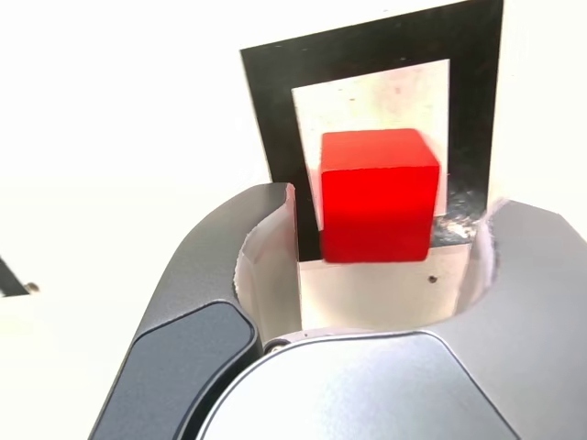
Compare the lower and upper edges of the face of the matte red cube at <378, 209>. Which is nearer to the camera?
the upper edge
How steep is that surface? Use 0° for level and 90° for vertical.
0 degrees
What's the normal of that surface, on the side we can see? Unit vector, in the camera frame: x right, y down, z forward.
(-0.08, 0.52, -0.85)
